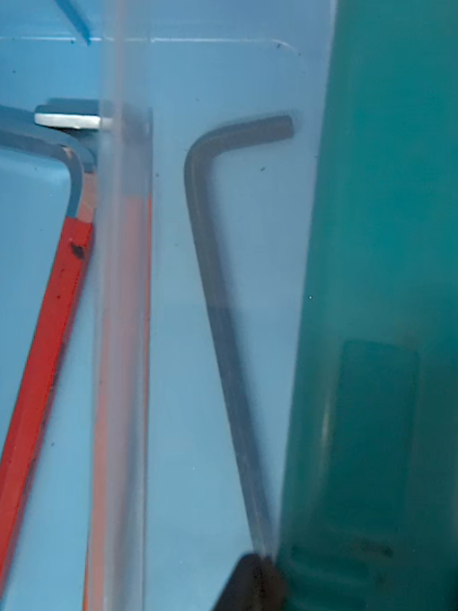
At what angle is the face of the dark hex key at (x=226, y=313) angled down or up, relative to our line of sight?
Up by 1°
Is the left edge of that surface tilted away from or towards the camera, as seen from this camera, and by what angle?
Away from the camera by 8°
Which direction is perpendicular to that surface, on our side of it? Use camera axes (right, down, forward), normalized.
(-0.13, -0.03, -0.99)
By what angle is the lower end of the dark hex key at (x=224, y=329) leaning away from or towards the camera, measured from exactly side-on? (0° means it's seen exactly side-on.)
Towards the camera by 1°
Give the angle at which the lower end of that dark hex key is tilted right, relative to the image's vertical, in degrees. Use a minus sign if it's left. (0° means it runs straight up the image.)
10
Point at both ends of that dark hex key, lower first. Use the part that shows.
(x=265, y=556) and (x=186, y=116)
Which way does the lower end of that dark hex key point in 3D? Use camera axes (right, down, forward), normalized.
(0.20, 0.98, -0.06)
